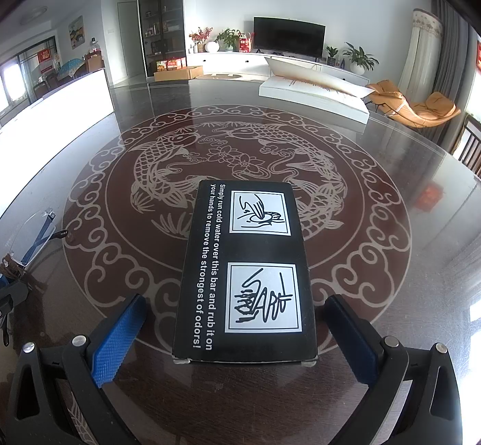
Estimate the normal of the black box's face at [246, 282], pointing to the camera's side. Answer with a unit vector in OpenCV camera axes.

[0.03, -0.63, -0.78]

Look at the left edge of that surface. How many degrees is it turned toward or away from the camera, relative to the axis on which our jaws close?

0 deg.

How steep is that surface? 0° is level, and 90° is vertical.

0 deg.

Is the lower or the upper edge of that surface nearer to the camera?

Lower.

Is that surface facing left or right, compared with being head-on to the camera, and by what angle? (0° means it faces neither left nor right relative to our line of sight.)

Right by 4 deg.

